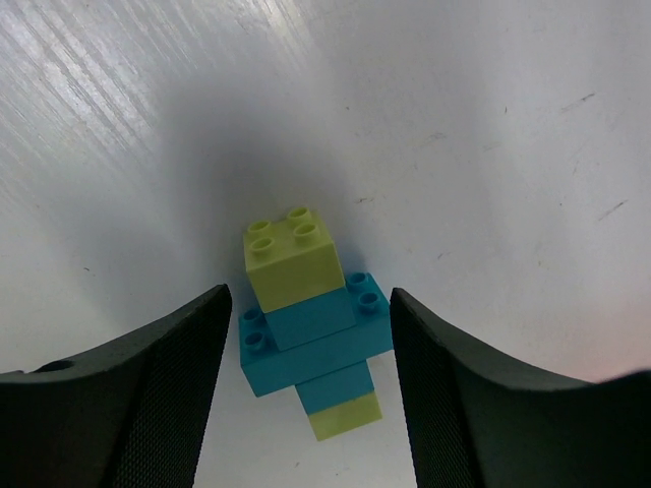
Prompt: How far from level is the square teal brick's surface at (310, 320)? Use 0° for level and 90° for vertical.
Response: 2°

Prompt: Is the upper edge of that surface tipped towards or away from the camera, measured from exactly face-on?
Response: Towards the camera

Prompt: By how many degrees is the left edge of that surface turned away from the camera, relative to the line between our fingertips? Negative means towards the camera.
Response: -11

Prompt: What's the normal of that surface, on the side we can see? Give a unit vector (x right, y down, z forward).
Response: x=0.18, y=0.43, z=-0.88

